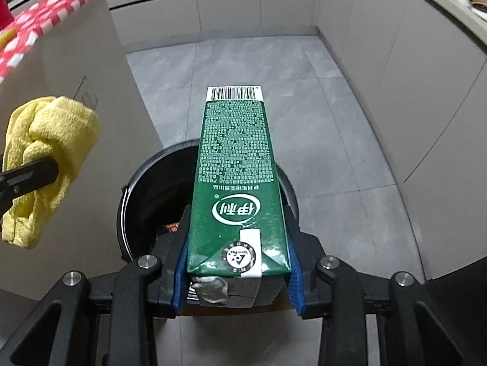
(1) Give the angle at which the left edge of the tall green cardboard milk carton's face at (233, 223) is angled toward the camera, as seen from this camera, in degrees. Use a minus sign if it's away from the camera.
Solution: -3
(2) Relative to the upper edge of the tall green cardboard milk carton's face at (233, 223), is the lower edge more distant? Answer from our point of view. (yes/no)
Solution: No
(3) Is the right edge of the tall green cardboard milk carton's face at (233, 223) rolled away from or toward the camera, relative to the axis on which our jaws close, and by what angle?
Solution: Toward by 2 deg
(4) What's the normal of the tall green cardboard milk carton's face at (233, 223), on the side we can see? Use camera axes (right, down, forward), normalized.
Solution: [-0.02, -0.57, -0.82]
